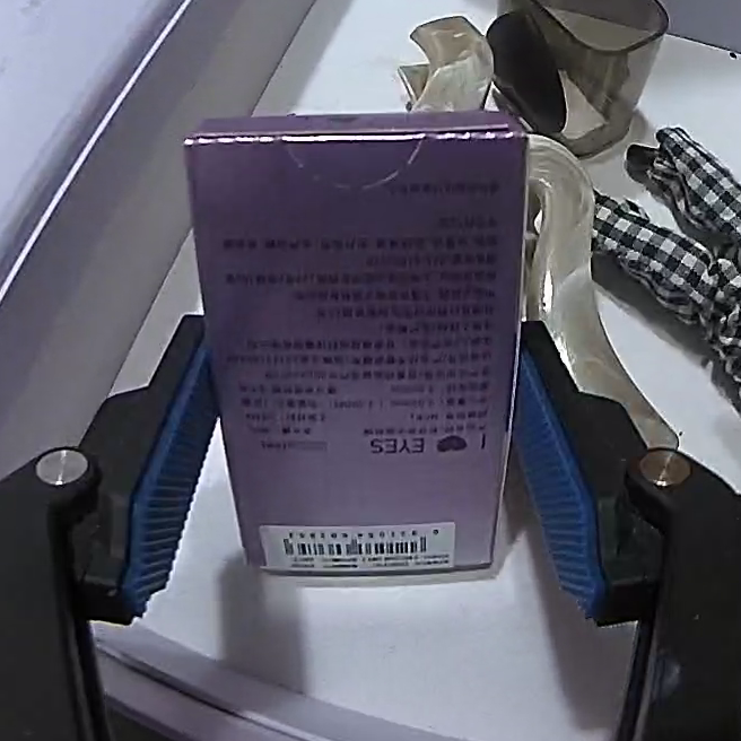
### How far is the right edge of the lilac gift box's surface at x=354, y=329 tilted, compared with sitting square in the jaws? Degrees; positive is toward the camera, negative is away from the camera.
1

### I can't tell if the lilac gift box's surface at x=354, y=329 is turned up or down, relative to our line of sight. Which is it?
Down

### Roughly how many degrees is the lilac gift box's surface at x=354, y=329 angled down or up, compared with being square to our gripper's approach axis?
0°

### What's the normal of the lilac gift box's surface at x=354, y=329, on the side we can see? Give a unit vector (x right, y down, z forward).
(0.01, 0.54, -0.84)

